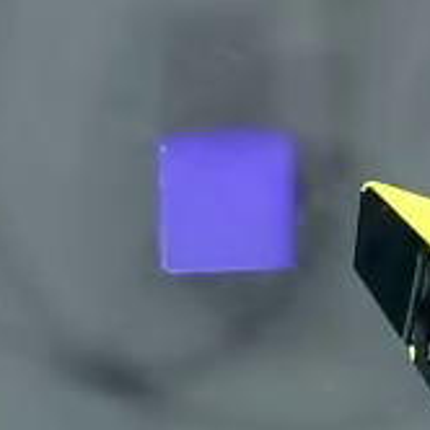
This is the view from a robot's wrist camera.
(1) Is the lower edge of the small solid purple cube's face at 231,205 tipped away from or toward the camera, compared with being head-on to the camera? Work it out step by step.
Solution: Normal (right, down, forward): x=0.07, y=0.27, z=-0.96
Result: Away from the camera
